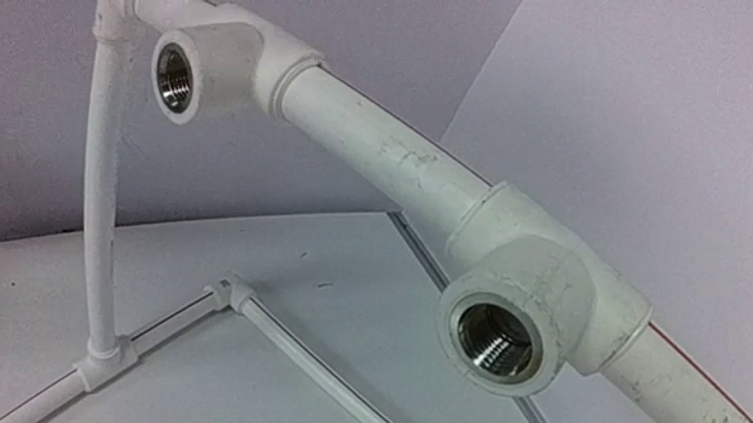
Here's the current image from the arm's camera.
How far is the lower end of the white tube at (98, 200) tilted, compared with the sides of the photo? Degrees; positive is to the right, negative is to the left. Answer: -2
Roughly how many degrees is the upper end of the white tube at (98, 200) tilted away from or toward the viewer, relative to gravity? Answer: Toward by 2 degrees
